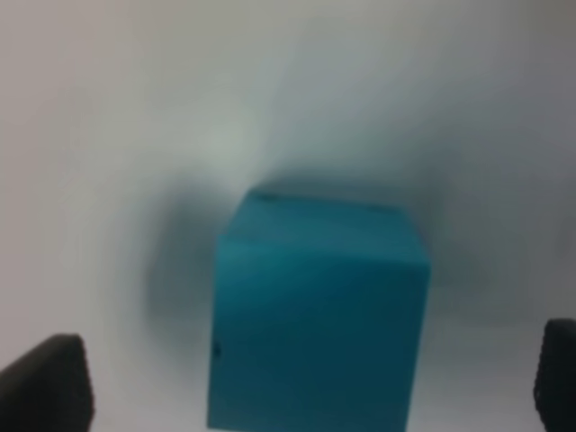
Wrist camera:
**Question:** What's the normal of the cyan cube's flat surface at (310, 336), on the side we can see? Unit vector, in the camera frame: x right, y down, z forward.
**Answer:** [-0.04, 0.23, -0.97]

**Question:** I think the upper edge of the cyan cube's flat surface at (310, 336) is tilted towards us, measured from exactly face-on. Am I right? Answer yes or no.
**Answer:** yes

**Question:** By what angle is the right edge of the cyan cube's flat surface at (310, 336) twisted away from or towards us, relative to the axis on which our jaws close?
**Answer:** towards us by 4°

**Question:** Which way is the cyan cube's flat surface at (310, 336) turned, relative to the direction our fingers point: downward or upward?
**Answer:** upward

